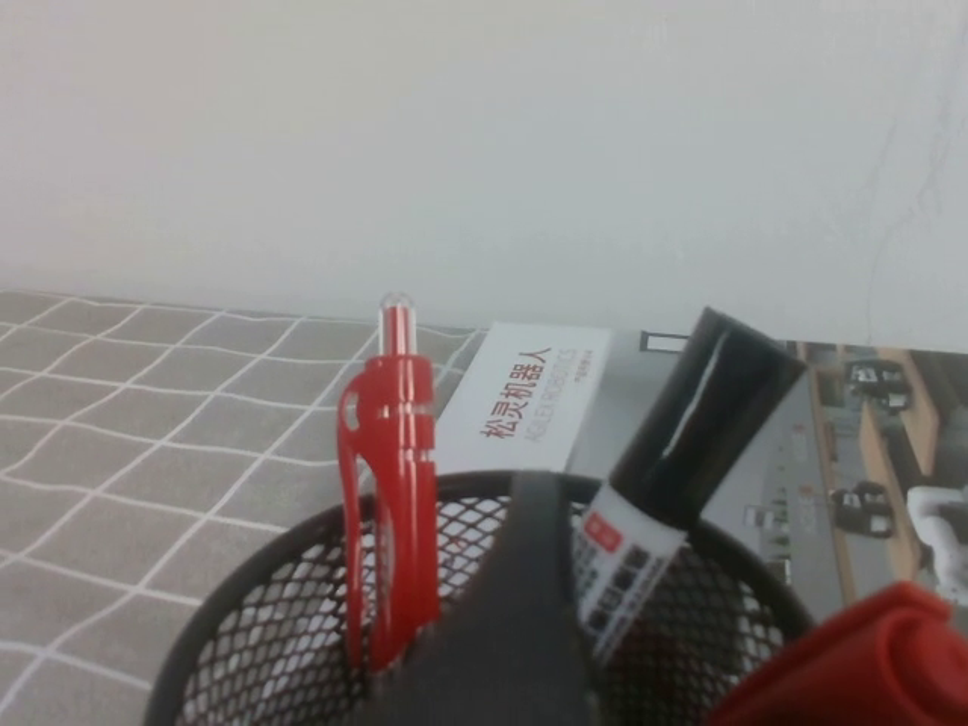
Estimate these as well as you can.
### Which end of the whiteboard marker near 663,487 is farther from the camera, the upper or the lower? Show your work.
Ends: upper 757,331; lower 570,643
Axis, lower to upper (right, down, forward): (0.46, -0.87, -0.19)
Result: Lower

